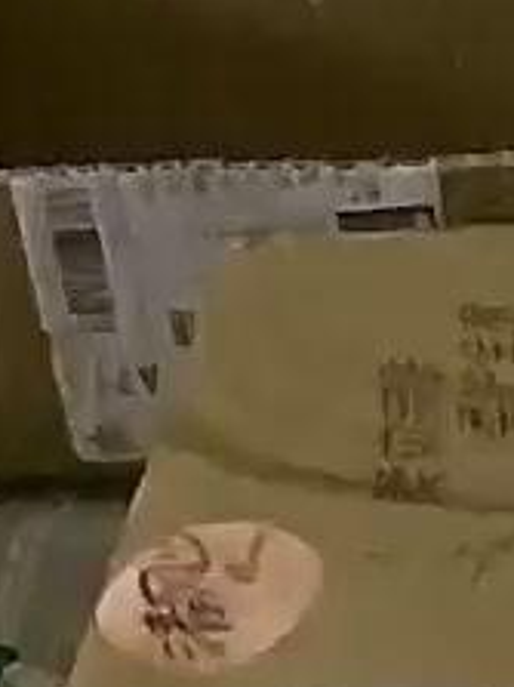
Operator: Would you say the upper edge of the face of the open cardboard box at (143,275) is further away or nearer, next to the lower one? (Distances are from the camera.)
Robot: nearer
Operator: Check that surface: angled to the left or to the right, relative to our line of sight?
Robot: to the left
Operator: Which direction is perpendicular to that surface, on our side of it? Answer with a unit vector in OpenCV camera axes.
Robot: (-0.18, 0.51, -0.84)
